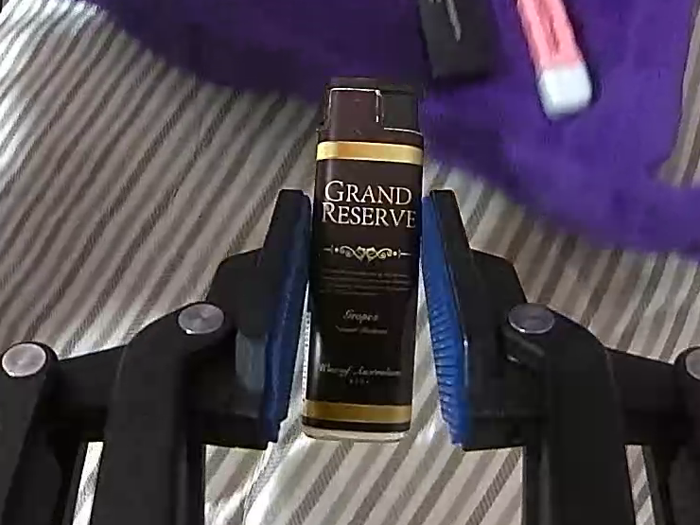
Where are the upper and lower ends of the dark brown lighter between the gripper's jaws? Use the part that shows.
x=376, y=79 and x=356, y=440

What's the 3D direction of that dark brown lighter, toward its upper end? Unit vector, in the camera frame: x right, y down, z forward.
[0.06, -1.00, 0.02]

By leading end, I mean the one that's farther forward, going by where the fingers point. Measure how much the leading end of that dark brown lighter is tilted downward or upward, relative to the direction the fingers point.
54° up

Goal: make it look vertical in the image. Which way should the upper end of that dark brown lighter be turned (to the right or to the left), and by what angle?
turn it 3° left

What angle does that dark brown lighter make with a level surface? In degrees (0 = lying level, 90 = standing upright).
6°

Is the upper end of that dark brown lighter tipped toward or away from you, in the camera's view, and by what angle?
2° away

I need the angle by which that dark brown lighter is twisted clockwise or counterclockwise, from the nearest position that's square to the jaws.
4° CW

